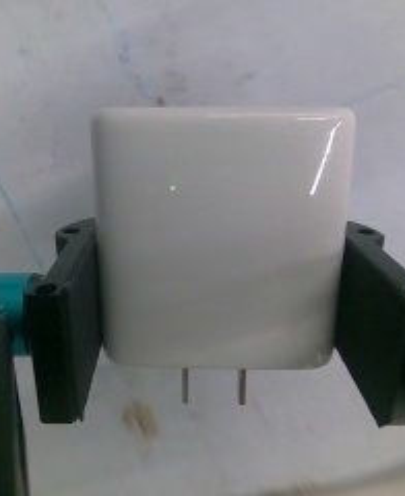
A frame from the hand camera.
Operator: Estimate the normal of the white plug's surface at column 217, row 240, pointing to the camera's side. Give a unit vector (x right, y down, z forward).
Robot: x=0.04, y=0.26, z=-0.97
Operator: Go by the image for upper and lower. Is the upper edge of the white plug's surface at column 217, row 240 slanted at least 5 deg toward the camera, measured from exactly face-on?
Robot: yes
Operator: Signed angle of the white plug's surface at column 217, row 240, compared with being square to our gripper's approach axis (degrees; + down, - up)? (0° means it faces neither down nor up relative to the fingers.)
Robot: -4
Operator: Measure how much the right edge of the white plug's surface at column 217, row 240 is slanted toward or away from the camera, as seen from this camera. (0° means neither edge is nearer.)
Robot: away by 5 deg
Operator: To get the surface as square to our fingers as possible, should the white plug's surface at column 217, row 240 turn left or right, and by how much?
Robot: turn it right by 1 deg
